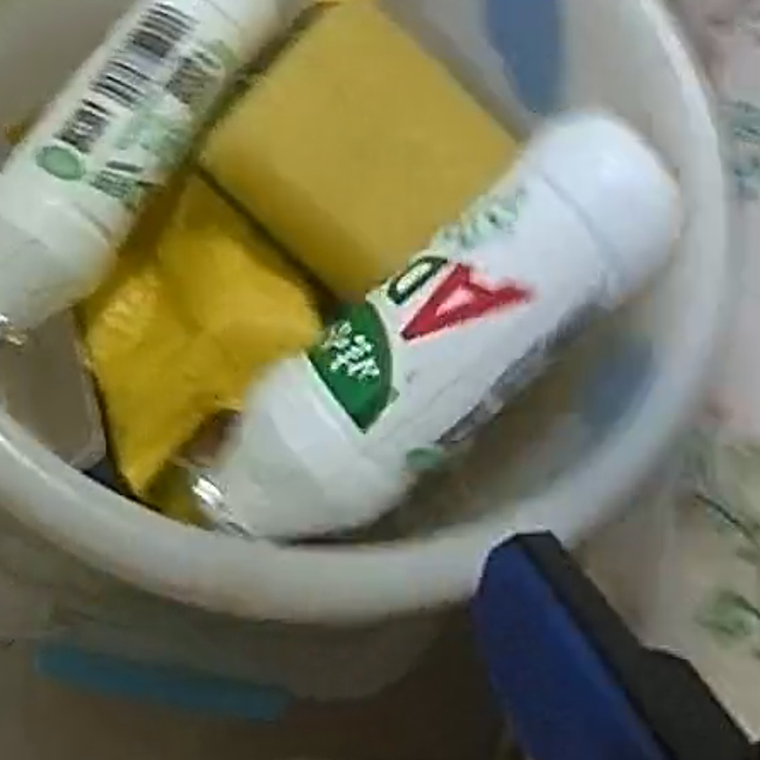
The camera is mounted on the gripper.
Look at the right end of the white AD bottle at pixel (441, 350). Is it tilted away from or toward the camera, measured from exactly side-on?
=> Away.
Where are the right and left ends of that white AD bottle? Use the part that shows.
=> (653, 147) and (218, 541)
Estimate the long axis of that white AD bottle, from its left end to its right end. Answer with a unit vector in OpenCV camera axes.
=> [0.75, -0.65, 0.09]
